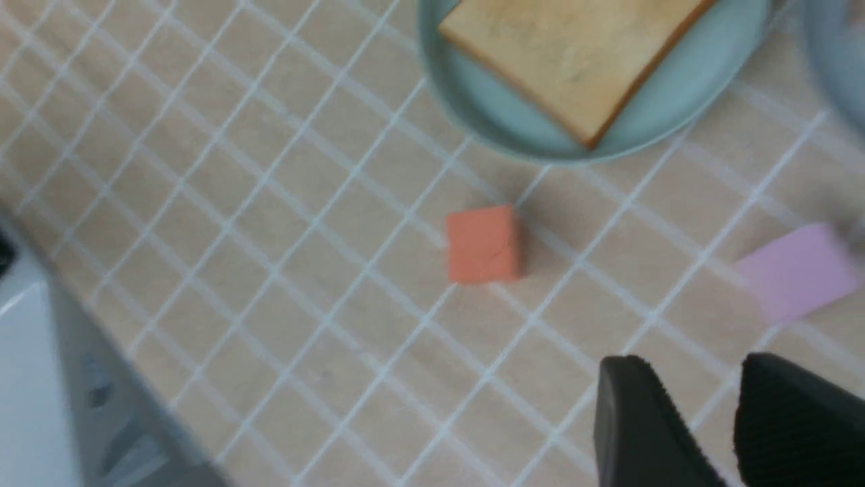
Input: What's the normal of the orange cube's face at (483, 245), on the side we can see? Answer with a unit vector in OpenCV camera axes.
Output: (-0.28, -0.10, -0.95)
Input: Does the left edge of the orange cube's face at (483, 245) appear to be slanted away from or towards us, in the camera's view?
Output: Away from us
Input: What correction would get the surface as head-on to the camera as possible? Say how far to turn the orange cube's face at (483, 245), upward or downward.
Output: Turn it 6 degrees downward
